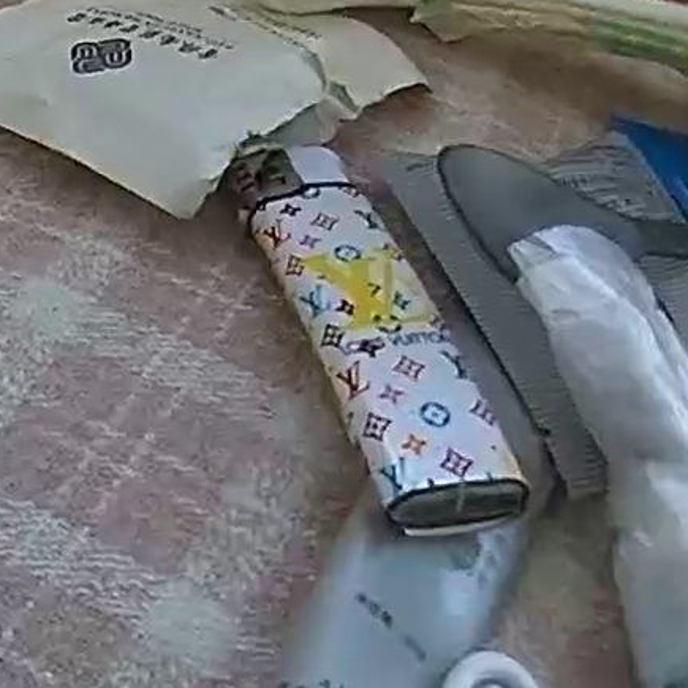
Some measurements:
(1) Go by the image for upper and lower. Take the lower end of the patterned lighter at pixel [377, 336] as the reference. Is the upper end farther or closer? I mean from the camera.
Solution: farther
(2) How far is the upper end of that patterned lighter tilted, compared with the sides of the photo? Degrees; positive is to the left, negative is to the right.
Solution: 27
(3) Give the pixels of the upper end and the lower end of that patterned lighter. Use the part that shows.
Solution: [264, 146] and [466, 539]
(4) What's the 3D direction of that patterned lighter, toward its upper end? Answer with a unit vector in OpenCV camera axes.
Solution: (-0.30, -0.65, 0.70)
